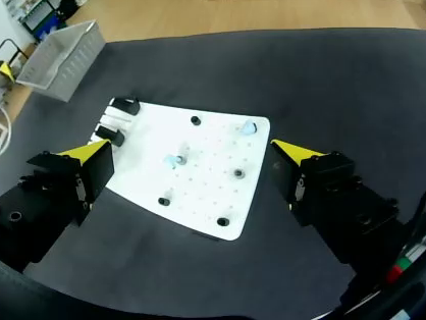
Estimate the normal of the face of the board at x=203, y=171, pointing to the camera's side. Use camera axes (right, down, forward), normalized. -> x=-0.31, y=-0.29, z=-0.91
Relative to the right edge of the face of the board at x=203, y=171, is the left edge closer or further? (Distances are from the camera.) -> further
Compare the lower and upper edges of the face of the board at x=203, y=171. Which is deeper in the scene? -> upper
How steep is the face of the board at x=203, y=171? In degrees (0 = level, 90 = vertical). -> 0 degrees
